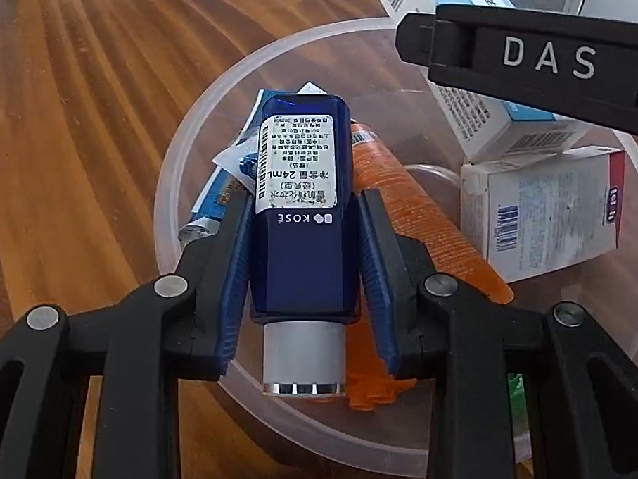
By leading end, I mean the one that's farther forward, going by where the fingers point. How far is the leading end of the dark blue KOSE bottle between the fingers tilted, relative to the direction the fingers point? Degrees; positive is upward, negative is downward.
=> 40
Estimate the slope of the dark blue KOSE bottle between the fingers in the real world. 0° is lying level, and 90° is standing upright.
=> 13 deg
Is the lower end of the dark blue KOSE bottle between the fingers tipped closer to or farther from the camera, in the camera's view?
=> Closer
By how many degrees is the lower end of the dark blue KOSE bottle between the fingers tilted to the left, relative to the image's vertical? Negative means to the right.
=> 1
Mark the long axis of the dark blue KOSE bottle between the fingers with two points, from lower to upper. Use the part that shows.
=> [300, 396] and [305, 94]
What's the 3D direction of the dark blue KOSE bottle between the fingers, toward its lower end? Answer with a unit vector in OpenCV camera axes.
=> [0.00, 0.96, -0.26]
